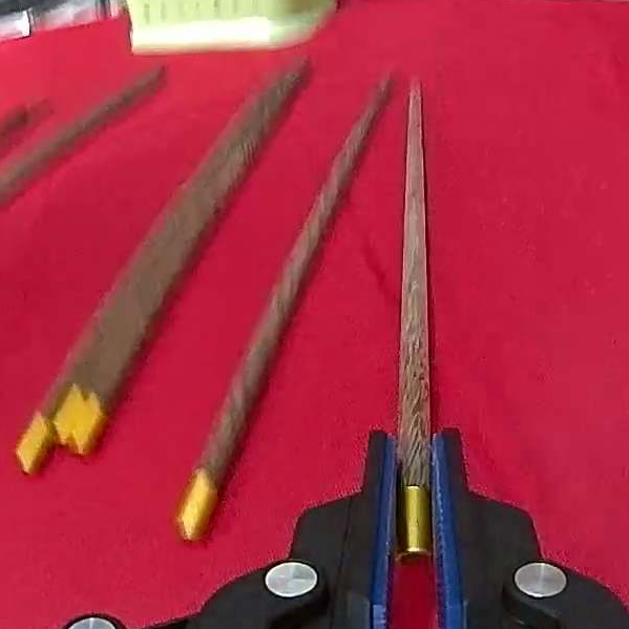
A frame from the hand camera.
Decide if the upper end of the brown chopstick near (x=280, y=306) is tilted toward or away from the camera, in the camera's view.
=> Away.
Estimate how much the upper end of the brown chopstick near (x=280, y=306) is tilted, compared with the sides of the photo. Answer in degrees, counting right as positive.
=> 24
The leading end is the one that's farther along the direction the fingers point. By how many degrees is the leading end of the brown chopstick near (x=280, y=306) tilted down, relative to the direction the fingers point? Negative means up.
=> -29
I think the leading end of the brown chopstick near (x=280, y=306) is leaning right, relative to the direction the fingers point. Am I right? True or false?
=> True.
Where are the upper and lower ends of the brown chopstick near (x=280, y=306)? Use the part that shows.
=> (x=387, y=78) and (x=183, y=539)
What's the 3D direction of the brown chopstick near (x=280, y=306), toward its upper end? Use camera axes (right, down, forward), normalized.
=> (0.28, -0.71, 0.65)
